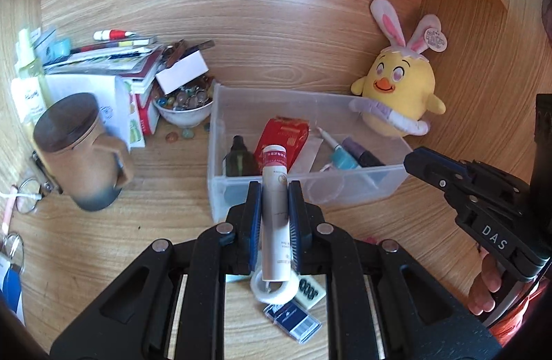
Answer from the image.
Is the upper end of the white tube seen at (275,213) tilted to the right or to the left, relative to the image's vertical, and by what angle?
to the left by 2°

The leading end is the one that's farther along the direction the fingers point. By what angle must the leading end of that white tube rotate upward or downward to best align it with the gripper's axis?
turn it downward by 44°

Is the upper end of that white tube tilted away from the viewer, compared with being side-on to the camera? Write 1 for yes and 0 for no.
1

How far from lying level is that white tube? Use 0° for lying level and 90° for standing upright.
19°

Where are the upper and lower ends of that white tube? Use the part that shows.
(273,144) and (278,281)

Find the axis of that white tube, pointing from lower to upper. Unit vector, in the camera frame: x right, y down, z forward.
x=-0.03, y=-0.95, z=0.32

